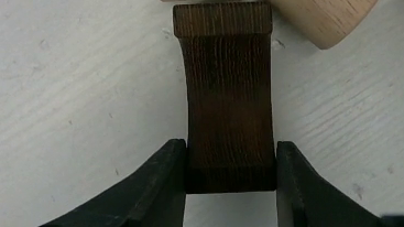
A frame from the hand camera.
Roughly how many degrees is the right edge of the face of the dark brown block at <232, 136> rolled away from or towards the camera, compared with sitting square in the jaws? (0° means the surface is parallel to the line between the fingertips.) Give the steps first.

Normal (right, down, forward): x=-0.11, y=0.07, z=-0.99
Line between the fingertips: x=1.00, y=0.01, z=-0.10
Result: 1 deg towards.

